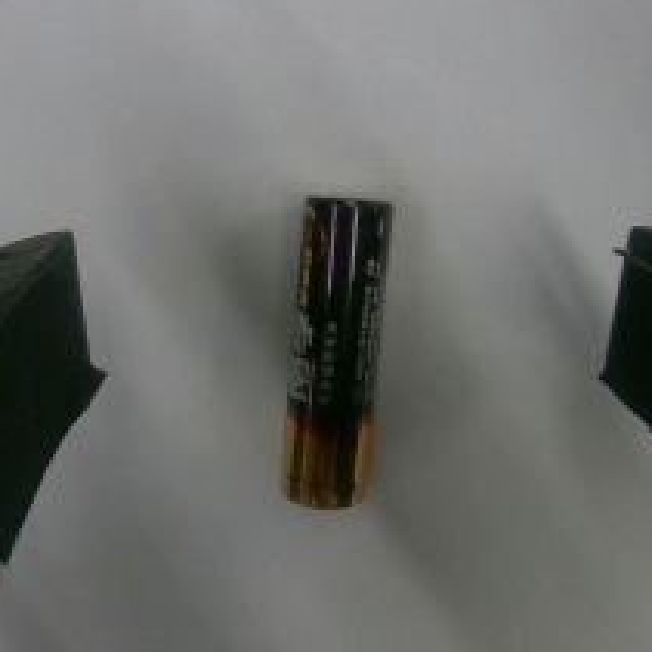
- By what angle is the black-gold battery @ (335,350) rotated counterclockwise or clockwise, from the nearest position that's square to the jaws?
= CW by 4 deg
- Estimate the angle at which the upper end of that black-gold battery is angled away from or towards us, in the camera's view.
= towards by 15 deg
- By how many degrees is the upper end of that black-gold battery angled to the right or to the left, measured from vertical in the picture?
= right by 5 deg
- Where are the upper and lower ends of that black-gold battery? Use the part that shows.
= (348,199) and (322,507)
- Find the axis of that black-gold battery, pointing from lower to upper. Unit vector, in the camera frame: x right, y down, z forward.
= x=0.08, y=-0.97, z=-0.21
